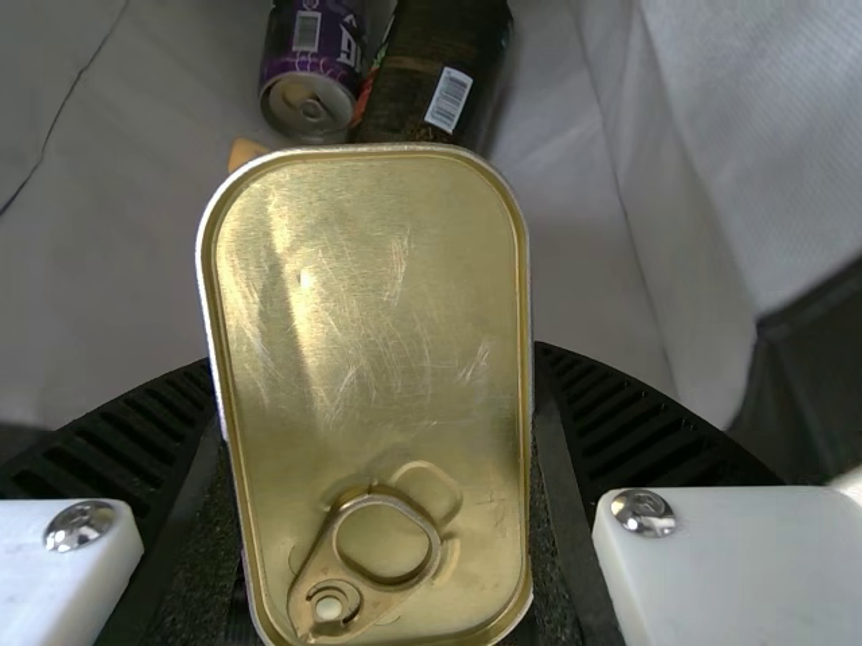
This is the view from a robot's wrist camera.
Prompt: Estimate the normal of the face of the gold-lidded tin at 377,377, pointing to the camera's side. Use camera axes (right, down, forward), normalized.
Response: [0.10, 0.12, -0.99]

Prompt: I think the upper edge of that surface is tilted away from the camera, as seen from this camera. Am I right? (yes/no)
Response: no

